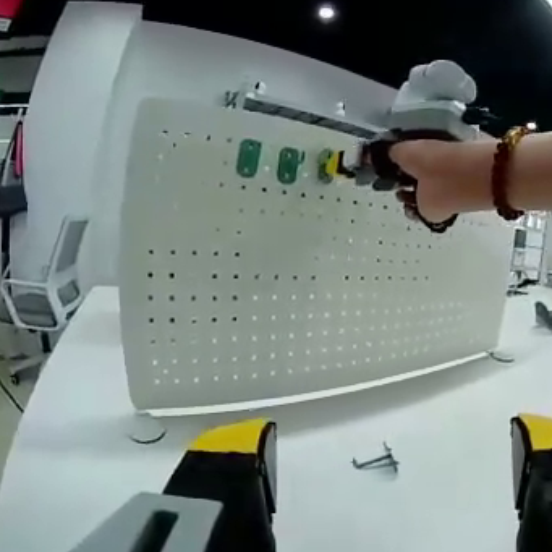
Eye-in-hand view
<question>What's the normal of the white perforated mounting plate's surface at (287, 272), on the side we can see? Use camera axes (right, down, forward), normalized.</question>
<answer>(0.34, 0.19, -0.92)</answer>
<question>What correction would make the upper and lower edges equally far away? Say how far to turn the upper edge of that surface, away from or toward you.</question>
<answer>Turn it away from me by 11°</answer>
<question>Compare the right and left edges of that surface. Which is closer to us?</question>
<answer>Left</answer>
